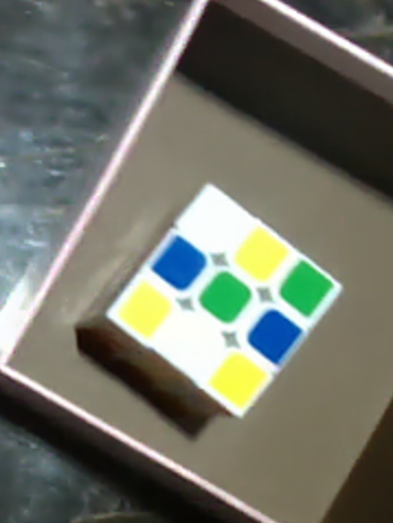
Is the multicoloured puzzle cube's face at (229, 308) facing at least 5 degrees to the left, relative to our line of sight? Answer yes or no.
no
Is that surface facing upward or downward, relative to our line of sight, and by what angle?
up by 6 degrees
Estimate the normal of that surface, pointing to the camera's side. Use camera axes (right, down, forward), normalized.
[0.30, -0.14, -0.94]
